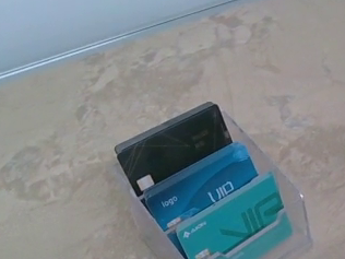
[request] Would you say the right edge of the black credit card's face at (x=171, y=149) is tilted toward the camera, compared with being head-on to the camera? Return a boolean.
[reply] false
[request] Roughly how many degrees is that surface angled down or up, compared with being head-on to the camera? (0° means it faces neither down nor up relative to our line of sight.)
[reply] up by 2 degrees
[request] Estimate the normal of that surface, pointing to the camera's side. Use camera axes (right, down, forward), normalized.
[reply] [0.33, -0.07, -0.94]
